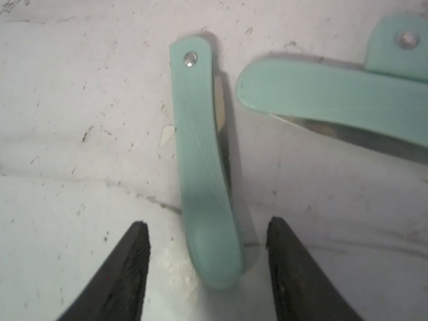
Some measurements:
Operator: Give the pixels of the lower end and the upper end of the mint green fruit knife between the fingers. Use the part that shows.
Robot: 216,289 and 186,37
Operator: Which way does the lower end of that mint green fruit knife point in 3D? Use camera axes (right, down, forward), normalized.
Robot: (0.14, 0.99, -0.06)
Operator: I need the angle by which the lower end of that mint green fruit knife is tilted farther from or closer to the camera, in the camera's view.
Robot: closer to the camera by 6 deg
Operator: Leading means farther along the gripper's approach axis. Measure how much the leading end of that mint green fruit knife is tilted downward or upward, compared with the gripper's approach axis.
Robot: upward by 46 deg
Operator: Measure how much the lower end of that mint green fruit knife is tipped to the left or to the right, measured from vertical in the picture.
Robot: to the right by 7 deg
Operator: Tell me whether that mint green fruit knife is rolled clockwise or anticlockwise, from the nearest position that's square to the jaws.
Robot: anticlockwise
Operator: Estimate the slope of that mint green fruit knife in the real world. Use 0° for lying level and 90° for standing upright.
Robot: 0 deg
